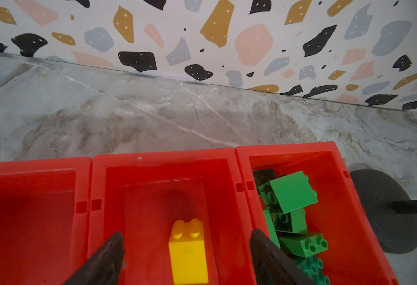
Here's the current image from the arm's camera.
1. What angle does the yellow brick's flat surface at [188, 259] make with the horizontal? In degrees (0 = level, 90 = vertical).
26°
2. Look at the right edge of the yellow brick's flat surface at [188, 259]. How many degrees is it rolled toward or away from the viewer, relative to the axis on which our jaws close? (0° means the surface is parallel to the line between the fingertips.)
4° toward
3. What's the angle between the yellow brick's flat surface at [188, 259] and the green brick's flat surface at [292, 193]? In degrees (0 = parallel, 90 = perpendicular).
22°
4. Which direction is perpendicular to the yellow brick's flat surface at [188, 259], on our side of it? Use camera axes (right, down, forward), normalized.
[0.08, -0.05, -1.00]
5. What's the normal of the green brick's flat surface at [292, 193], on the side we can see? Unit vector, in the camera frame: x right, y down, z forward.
[0.13, -0.41, -0.90]
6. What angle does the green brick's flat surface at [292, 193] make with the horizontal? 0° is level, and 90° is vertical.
11°
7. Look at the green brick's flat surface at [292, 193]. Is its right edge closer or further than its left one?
Further
